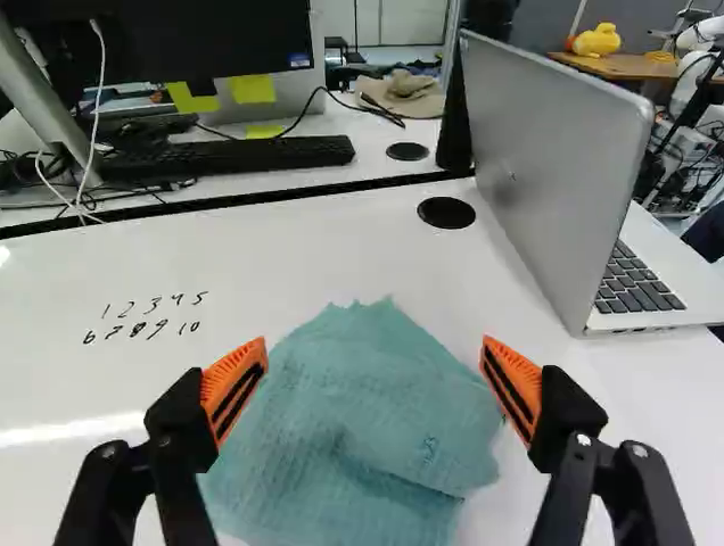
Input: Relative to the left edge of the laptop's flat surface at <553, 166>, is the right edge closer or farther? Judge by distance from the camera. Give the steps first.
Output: Normal (right, down, forward): x=-0.92, y=0.31, z=0.25
Result: Closer.
